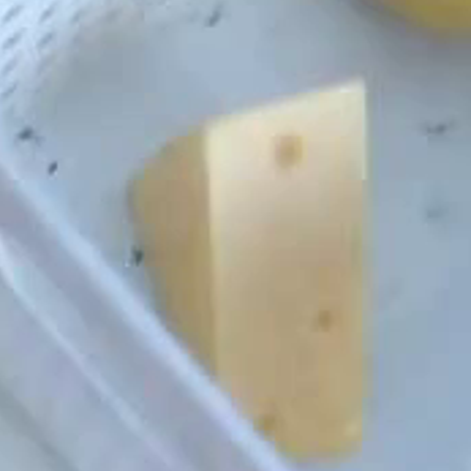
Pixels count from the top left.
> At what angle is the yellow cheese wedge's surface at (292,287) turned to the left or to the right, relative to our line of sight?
To the right by 24°
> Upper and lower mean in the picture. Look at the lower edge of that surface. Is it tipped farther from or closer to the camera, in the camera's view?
Farther from the camera
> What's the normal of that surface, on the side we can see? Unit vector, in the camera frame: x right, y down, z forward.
(0.37, 0.13, -0.92)
